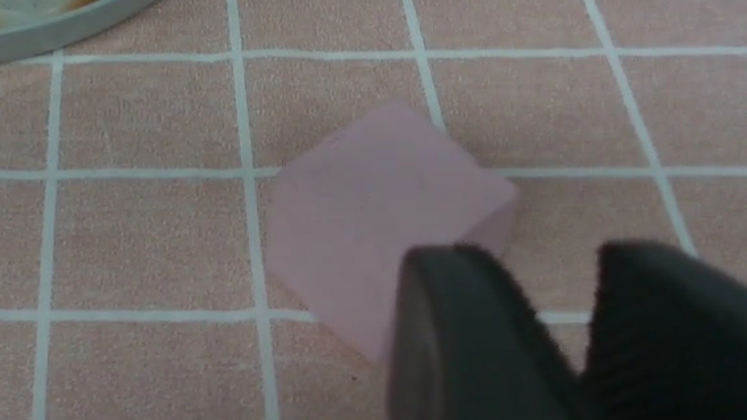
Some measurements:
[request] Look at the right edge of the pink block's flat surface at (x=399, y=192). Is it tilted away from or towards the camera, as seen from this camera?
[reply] Away from the camera.
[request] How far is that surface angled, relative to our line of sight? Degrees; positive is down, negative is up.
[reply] -39
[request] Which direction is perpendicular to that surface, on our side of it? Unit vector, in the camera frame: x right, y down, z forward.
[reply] [0.11, -0.62, -0.78]
